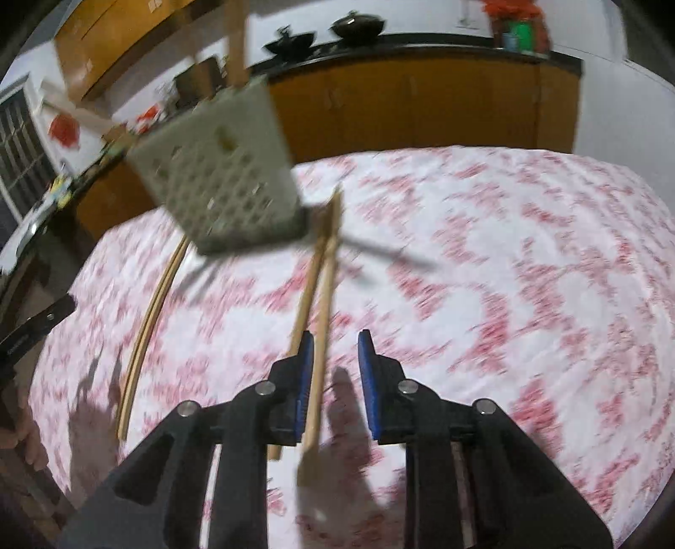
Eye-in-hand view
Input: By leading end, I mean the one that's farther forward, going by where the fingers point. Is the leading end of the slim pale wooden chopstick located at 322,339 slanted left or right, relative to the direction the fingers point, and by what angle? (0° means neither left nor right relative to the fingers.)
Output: 5 degrees right.
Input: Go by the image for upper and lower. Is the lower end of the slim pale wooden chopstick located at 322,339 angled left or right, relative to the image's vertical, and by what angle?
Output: 6 degrees left.
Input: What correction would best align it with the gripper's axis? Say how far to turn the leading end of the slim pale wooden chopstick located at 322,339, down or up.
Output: Turn it 35 degrees down.
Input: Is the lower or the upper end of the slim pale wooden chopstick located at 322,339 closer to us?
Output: Lower.
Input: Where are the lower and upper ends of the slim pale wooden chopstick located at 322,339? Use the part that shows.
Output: 307,486 and 339,189
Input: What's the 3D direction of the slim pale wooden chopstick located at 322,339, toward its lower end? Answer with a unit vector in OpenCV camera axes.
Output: [-0.07, 0.76, -0.65]
